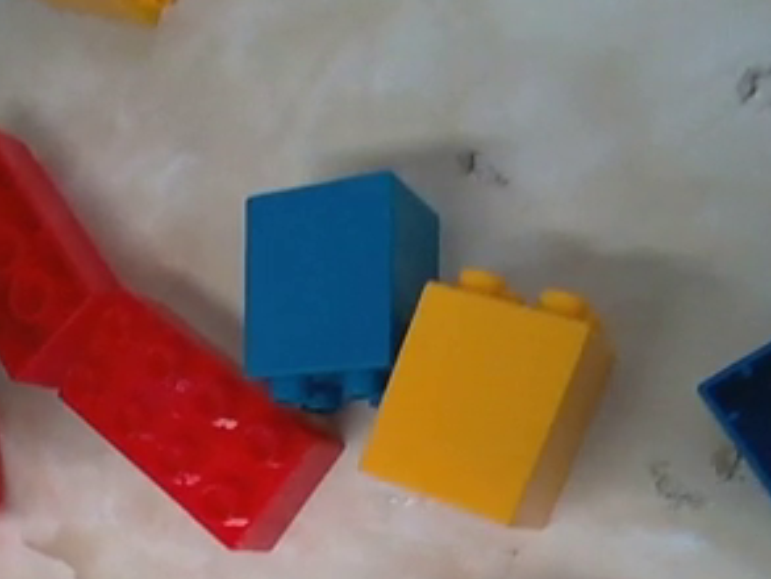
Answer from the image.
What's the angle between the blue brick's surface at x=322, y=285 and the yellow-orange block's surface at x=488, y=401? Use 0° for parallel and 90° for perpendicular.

1°

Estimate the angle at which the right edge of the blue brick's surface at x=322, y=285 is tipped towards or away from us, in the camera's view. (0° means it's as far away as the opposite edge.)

towards by 23°

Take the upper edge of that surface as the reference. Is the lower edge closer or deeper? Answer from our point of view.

closer

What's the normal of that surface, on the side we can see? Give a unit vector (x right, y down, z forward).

x=-0.33, y=-0.20, z=-0.92

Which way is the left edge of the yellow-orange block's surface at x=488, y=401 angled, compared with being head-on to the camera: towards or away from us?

away

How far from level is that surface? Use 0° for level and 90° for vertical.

1°

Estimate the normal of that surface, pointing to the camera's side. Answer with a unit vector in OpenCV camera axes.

x=-0.33, y=-0.21, z=-0.92

